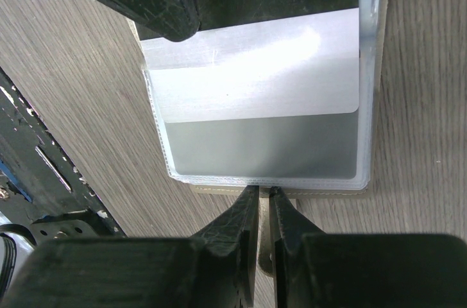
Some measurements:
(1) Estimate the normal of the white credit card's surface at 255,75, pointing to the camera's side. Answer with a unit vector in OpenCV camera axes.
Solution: (-0.32, 0.45, -0.83)
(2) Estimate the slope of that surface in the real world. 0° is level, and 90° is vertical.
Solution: 4°
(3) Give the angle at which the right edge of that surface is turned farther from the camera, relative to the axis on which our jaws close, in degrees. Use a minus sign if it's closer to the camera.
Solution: -12
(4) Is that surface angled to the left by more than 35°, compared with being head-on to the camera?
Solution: no
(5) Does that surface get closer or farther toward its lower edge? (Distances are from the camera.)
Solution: farther
